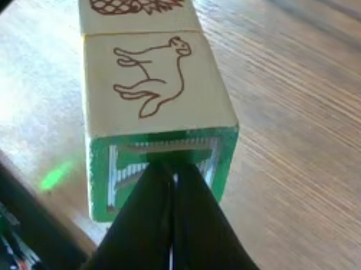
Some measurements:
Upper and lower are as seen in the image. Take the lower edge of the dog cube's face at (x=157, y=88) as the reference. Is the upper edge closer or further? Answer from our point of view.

further

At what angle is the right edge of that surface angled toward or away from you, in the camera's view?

away by 6°

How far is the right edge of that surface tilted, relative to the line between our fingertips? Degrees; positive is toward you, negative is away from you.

-5

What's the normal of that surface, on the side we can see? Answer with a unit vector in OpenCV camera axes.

(0.11, -0.59, -0.80)

